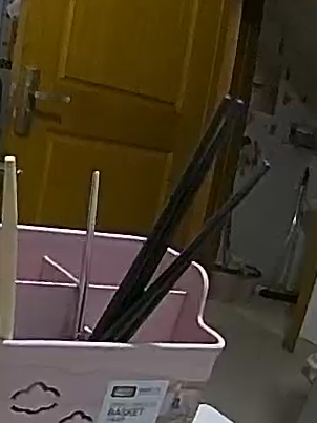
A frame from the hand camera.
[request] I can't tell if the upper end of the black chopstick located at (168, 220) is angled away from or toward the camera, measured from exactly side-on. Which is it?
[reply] toward
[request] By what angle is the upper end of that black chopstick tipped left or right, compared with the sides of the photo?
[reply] 29° right
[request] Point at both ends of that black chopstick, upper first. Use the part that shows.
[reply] (233, 96) and (99, 343)
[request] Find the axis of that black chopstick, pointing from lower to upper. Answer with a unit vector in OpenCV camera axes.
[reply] (0.48, -0.87, -0.14)
